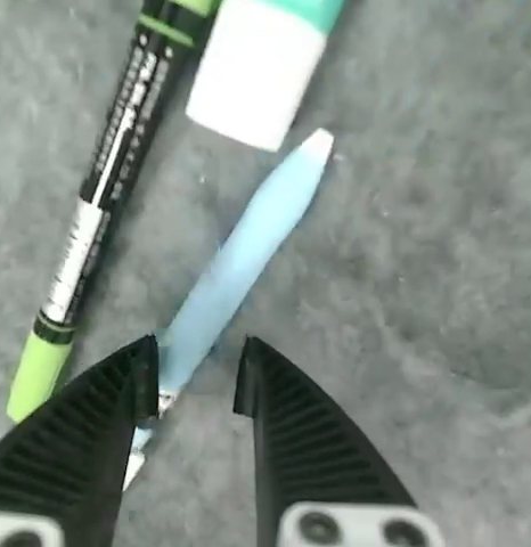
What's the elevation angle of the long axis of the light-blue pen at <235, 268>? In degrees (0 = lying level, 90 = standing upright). 2 degrees.
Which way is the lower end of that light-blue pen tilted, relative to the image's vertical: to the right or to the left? Left.
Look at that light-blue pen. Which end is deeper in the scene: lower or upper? Lower.
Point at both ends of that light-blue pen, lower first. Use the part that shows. <145, 400> and <328, 131>
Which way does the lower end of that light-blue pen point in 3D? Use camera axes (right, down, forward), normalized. [-0.55, 0.79, 0.27]
